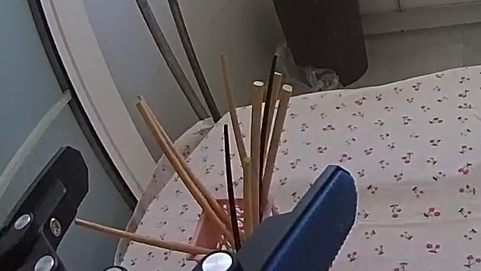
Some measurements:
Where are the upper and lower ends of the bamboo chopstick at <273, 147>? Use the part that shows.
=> <288, 84> and <261, 211>
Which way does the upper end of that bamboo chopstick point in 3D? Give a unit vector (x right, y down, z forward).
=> (0.17, -0.79, -0.59)
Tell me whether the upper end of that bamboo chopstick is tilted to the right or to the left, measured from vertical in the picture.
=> right
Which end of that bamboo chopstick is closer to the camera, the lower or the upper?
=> upper
